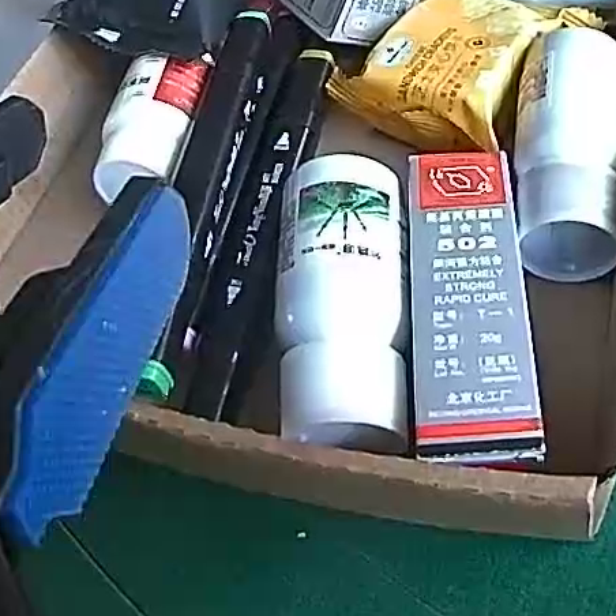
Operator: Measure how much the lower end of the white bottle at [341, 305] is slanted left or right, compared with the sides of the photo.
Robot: right by 1 degree
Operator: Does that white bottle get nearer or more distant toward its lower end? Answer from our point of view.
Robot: nearer
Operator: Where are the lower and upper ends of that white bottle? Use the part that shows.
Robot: [344, 454] and [341, 154]
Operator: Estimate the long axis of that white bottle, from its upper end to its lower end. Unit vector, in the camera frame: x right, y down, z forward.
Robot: x=-0.03, y=0.88, z=-0.47
